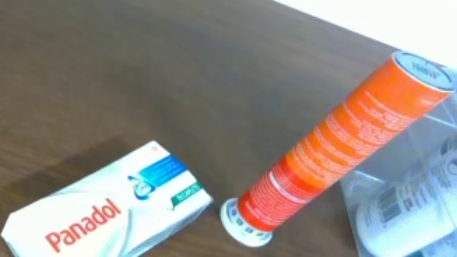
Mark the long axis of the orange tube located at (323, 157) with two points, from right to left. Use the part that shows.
(434, 64) and (232, 234)
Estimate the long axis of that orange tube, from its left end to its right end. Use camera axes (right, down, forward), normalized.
x=0.51, y=-0.65, z=-0.56
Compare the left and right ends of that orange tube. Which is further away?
the left end
